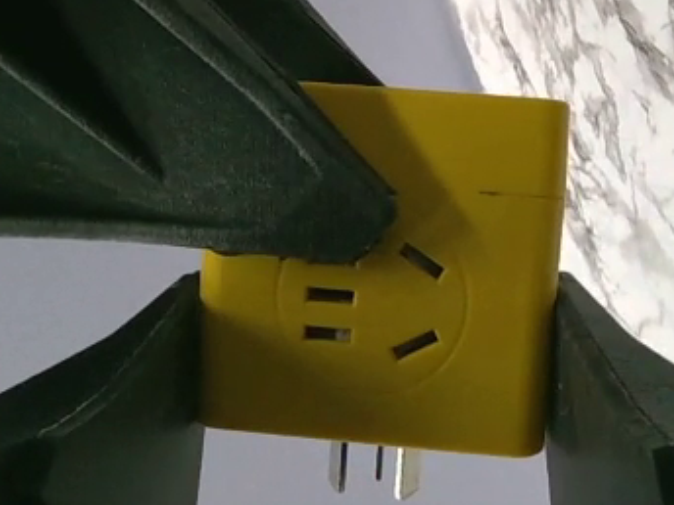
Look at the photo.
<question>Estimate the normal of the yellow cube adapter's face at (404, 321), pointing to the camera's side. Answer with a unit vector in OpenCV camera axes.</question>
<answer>[-0.15, 0.09, -0.99]</answer>
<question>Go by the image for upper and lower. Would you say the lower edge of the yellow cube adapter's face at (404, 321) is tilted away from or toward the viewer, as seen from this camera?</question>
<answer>away</answer>
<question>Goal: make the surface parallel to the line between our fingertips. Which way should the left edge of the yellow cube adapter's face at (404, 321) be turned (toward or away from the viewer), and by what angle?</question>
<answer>turn it toward the viewer by 3 deg</answer>
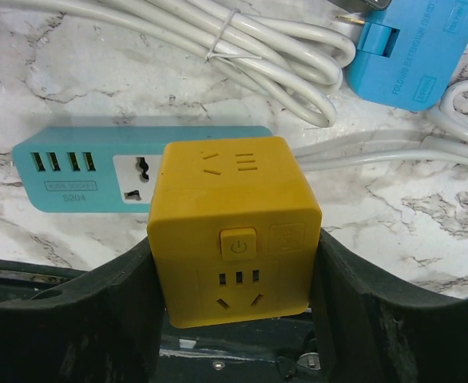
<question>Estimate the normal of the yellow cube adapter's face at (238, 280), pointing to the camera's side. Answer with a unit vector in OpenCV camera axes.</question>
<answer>[0.10, 0.51, -0.86]</answer>
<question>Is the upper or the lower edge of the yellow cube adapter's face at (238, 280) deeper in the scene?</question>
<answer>lower</answer>
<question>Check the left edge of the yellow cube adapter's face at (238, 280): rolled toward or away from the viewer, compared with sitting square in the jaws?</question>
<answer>toward</answer>
